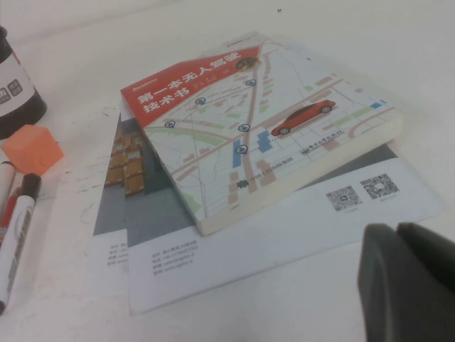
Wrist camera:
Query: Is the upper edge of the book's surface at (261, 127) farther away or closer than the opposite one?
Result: farther away
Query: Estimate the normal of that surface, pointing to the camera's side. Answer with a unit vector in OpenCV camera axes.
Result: [-0.21, -0.78, -0.59]
